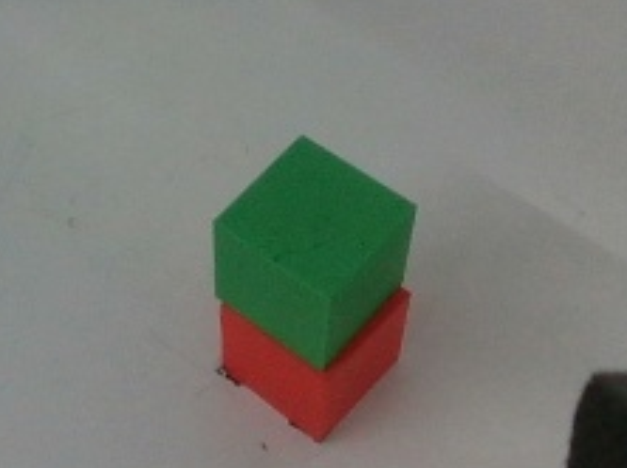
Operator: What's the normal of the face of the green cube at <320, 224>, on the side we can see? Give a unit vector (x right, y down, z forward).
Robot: (-0.01, -0.45, -0.89)
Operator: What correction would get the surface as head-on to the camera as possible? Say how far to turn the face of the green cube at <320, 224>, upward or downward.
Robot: turn it downward by 27 degrees
